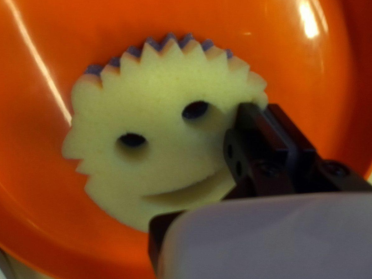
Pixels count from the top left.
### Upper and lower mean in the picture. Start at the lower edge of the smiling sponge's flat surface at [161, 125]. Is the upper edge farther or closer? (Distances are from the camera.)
Closer.

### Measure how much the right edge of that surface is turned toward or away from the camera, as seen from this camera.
Away by 4°.

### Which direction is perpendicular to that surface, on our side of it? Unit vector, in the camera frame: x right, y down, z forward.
[0.12, 0.50, -0.86]

